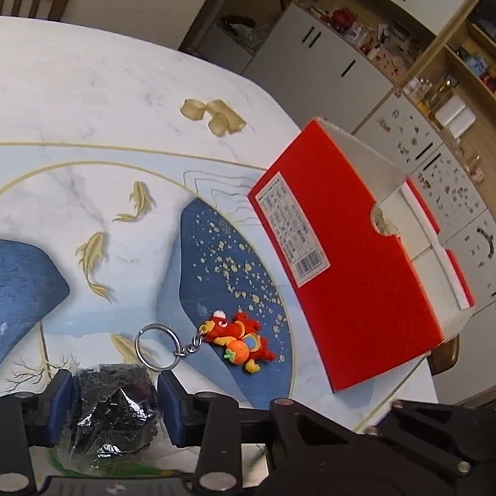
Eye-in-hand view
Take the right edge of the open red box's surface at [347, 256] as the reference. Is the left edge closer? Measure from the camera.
No
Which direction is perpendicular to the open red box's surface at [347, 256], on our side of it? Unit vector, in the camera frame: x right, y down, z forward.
x=-0.69, y=0.00, z=-0.73
